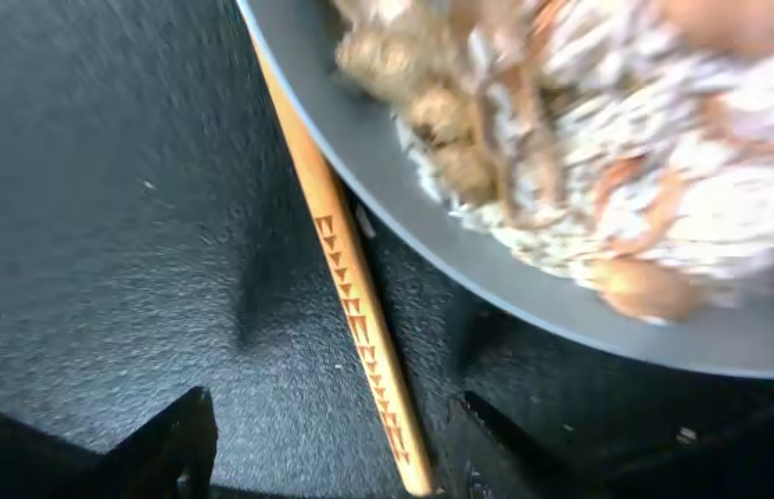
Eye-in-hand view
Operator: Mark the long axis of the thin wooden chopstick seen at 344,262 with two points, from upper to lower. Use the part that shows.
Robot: 262,39 and 428,494
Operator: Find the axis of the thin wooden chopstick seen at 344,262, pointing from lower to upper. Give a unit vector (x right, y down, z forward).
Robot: x=-0.29, y=-0.89, z=-0.35
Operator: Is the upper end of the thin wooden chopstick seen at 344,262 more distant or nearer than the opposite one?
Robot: Nearer
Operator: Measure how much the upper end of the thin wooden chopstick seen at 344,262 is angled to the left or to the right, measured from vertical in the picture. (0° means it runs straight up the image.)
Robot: 20° left
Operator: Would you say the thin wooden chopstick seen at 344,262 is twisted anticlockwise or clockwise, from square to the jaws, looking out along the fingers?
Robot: Anticlockwise
